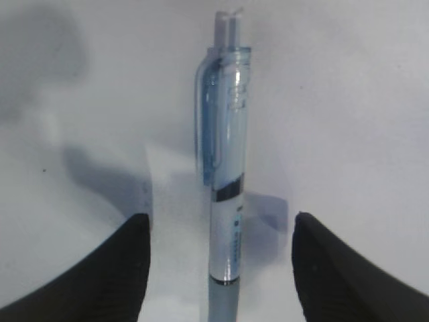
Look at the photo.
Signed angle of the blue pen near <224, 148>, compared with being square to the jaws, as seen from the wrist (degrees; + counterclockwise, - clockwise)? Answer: 2
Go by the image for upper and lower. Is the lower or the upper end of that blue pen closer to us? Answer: upper
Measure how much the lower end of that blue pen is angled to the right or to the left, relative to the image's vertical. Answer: right by 1°
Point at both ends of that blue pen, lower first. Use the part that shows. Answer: <226, 284> and <221, 10>
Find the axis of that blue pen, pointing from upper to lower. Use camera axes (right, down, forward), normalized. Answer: [0.02, 0.97, 0.23]
